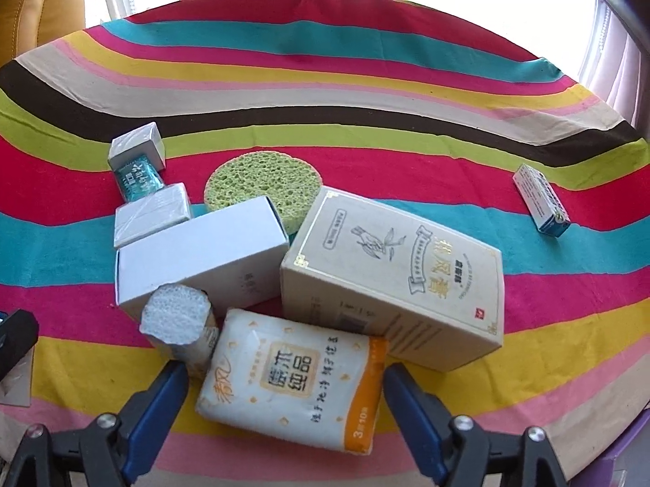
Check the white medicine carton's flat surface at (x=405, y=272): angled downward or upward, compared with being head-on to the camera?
up
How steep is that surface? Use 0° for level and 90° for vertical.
2°
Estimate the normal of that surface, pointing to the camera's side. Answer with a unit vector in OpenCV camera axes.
x=0.07, y=-0.57, z=-0.82
